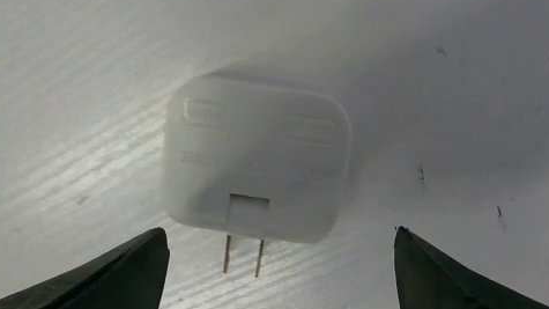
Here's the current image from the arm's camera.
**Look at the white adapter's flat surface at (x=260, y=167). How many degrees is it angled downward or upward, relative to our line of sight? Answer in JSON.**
{"direction": "down", "degrees": 13}

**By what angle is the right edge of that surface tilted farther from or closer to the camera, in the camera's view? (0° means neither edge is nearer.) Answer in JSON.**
{"direction": "closer", "degrees": 7}

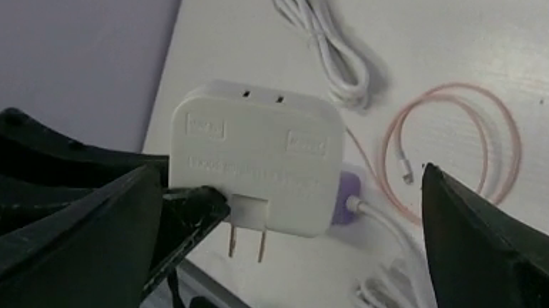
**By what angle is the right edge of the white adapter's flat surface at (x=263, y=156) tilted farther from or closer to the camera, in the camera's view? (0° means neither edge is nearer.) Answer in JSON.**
{"direction": "closer", "degrees": 13}

